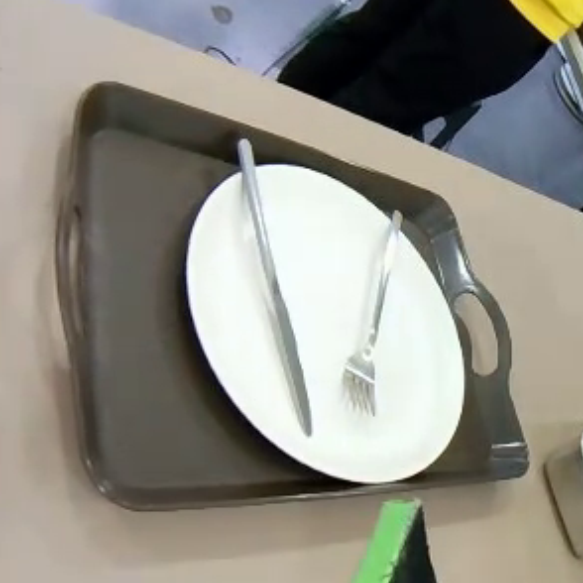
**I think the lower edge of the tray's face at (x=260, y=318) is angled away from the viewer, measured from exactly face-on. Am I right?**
No

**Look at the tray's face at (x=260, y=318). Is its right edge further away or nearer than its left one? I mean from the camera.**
Further away

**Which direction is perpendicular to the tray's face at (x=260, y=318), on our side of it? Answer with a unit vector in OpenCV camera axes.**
[0.51, -0.45, -0.73]

